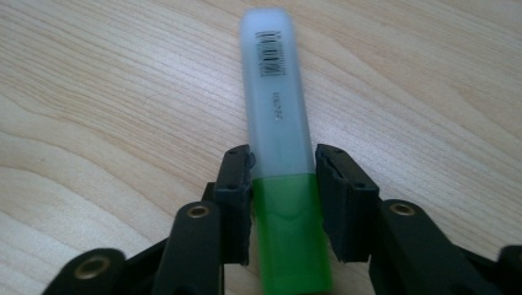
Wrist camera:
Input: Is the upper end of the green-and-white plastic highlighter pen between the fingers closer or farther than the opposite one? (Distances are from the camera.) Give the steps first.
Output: Ends: upper (262, 8); lower (299, 293)
Axis, lower to upper (right, down, forward): (-0.11, -0.96, 0.26)
Result: farther
